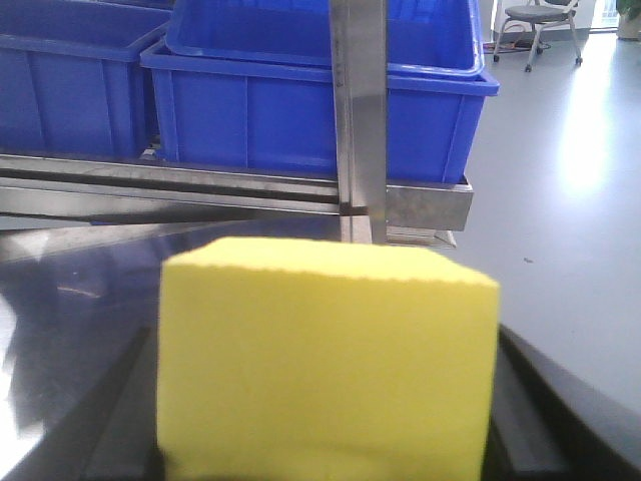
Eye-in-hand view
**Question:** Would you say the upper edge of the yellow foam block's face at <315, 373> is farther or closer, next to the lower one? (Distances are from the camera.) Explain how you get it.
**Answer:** Normal (right, down, forward): [-0.03, 0.23, -0.97]
Result: Closer.

